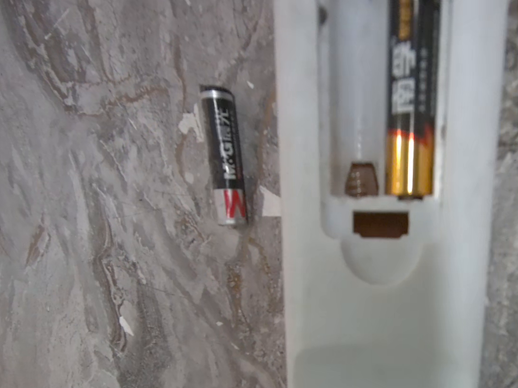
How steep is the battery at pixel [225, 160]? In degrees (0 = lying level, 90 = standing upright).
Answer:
3 degrees
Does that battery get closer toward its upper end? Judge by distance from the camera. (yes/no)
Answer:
No
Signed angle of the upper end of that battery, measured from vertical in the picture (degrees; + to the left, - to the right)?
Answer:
6
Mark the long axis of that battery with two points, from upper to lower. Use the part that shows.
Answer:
[217, 86] and [232, 226]
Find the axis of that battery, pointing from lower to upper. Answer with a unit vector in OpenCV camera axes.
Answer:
x=-0.05, y=-0.99, z=0.09
